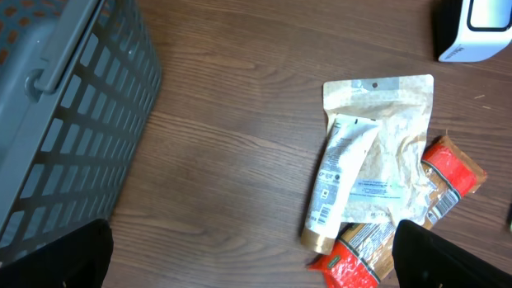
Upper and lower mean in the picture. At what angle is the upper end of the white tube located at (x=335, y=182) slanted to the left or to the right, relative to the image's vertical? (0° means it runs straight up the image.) 18 degrees to the right.
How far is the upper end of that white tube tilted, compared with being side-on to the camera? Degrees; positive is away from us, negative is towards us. 7
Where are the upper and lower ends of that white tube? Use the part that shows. (x=357, y=115) and (x=313, y=250)
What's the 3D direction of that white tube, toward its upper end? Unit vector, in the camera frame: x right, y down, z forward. [0.35, -0.92, 0.15]
